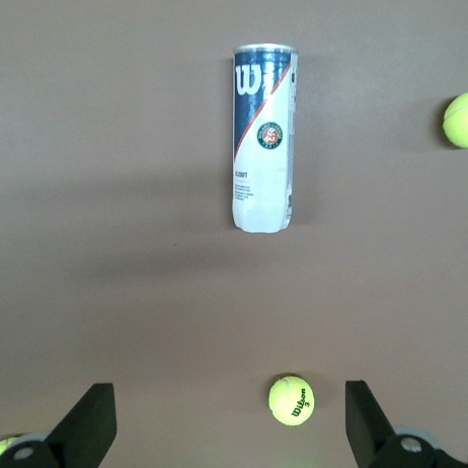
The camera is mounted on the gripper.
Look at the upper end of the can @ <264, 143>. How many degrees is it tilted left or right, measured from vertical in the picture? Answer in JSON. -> {"direction": "none", "degrees": 0}
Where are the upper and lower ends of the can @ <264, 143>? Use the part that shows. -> <265, 43> and <264, 232>
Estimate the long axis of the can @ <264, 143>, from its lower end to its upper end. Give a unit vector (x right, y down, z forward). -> [-0.01, -0.96, -0.27]
